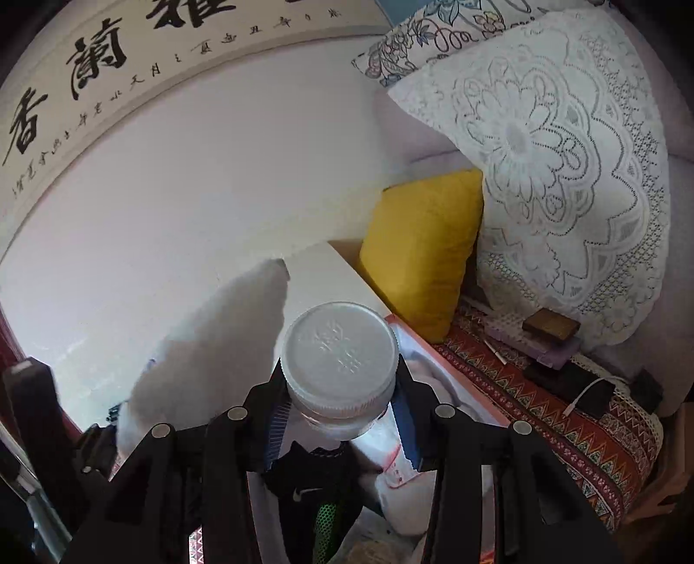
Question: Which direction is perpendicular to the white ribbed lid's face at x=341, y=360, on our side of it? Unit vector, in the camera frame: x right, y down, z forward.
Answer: x=0.02, y=-0.63, z=-0.78

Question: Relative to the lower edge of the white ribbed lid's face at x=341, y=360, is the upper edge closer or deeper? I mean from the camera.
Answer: deeper

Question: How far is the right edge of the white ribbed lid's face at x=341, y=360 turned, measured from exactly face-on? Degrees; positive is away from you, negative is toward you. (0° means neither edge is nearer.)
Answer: 0

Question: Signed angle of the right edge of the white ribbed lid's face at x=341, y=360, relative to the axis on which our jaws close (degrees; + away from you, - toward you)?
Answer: 0

